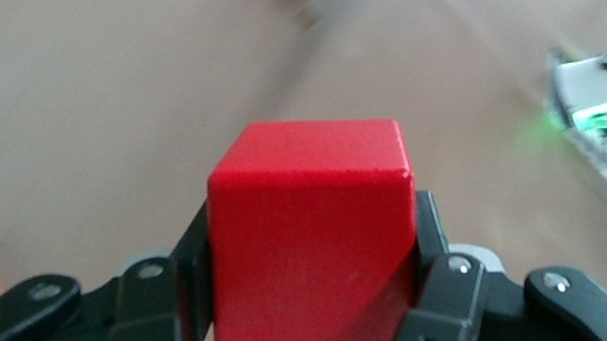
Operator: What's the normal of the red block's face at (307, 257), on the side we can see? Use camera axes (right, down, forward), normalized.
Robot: [-0.09, 0.31, -0.94]
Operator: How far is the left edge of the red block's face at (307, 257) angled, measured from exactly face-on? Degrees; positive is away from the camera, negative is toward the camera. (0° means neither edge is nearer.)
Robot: 5
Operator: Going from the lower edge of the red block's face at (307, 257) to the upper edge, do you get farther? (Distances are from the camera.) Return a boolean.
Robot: false
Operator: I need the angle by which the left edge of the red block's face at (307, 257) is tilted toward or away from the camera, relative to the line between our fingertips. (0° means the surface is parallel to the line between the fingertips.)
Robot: 0 degrees
